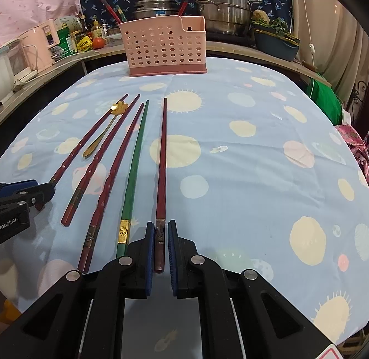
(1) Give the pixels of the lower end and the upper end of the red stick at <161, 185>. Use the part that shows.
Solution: <158, 272> and <165, 98>
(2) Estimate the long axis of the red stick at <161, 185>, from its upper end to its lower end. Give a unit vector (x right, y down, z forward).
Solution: x=0.05, y=0.78, z=-0.62
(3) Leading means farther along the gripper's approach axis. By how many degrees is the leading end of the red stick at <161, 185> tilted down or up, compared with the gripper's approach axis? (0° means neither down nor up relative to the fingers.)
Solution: 39° up
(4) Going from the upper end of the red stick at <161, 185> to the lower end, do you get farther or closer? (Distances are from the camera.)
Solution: closer
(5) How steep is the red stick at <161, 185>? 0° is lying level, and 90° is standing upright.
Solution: 2°
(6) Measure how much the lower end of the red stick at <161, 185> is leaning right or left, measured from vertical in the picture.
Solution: 2° left
